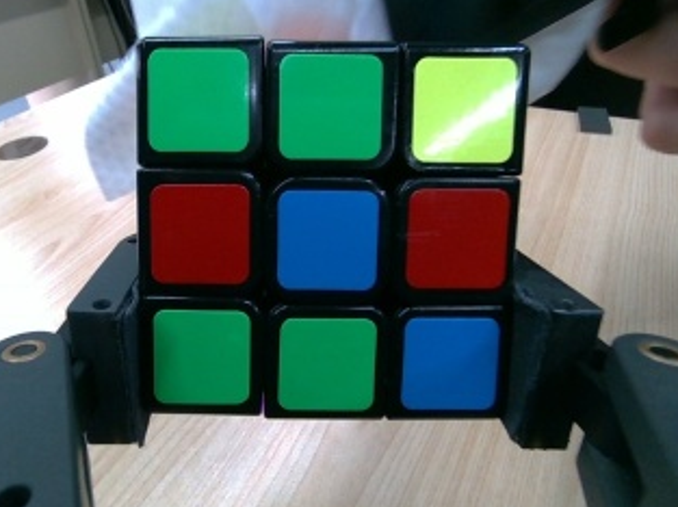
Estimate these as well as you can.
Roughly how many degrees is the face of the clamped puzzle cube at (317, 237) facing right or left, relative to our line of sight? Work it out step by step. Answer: Normal (right, down, forward): [0.14, 0.11, -0.98]
Result: Right by 5 degrees.
